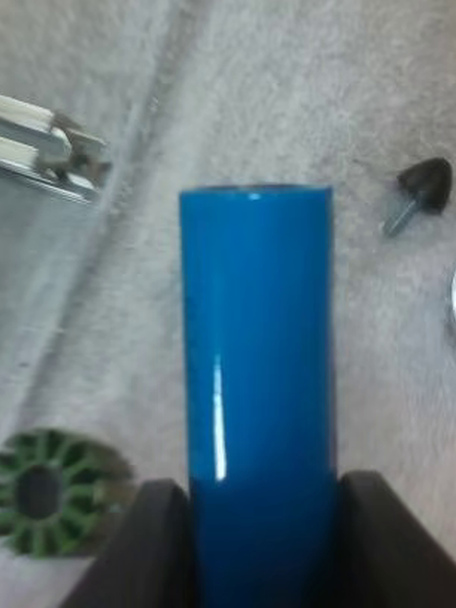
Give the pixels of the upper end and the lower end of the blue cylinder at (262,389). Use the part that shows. (253,186) and (271,607)
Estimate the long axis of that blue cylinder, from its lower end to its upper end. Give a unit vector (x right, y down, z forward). (-0.04, -0.99, -0.09)
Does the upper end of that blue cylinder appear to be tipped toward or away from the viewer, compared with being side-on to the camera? Toward the viewer
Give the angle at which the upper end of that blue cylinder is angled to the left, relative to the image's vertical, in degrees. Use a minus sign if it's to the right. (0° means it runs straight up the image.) 2
